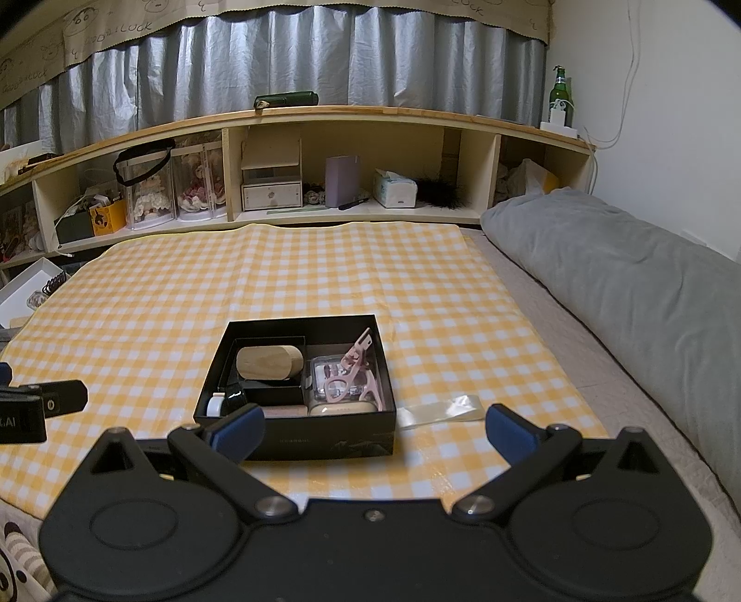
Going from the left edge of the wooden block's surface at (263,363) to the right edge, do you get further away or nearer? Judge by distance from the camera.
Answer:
nearer
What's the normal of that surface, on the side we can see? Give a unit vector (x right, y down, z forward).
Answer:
[-0.38, -0.11, -0.92]
